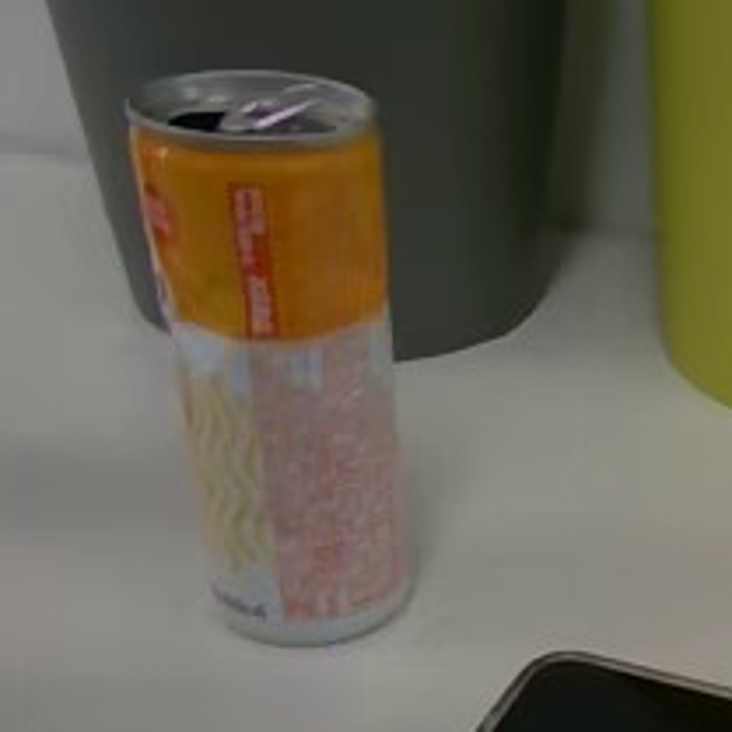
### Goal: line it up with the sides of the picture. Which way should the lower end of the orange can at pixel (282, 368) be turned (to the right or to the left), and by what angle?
Turn it 8° left

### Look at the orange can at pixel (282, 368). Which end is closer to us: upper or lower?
Upper

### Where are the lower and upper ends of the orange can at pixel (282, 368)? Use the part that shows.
(320, 641) and (240, 71)

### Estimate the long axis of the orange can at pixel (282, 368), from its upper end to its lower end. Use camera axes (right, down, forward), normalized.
[0.06, 0.91, 0.41]

